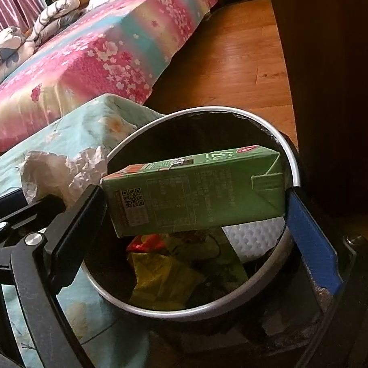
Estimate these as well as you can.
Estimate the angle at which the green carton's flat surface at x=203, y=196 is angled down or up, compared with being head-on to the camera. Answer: Down by 18°
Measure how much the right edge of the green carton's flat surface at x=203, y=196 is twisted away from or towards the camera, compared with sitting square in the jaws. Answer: Towards the camera by 3°
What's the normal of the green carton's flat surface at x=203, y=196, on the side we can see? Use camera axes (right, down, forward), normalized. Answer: [-0.08, 0.26, -0.96]
